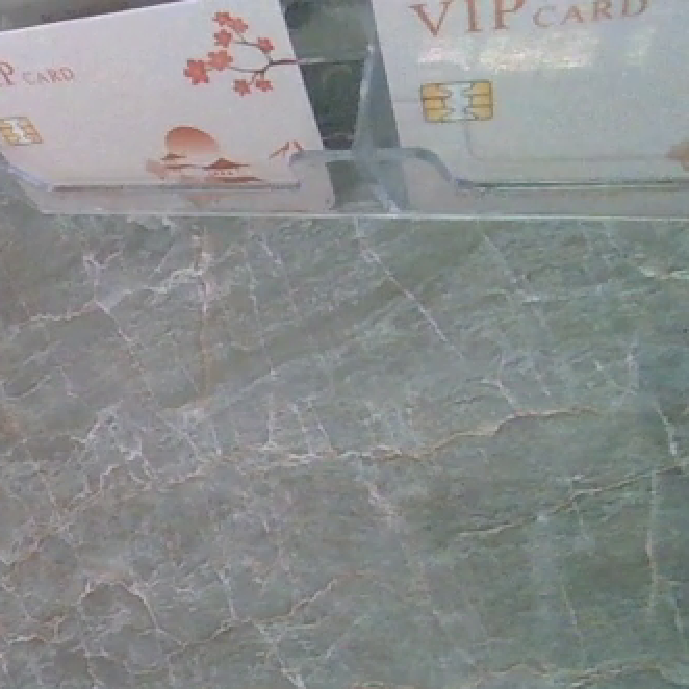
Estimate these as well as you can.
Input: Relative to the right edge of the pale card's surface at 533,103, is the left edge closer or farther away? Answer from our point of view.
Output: Farther away
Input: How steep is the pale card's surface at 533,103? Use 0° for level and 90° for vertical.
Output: 61°
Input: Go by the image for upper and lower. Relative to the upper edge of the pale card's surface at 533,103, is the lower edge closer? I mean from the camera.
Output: Nope
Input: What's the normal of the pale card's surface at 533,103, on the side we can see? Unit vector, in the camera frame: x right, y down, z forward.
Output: (-0.28, 0.83, -0.47)
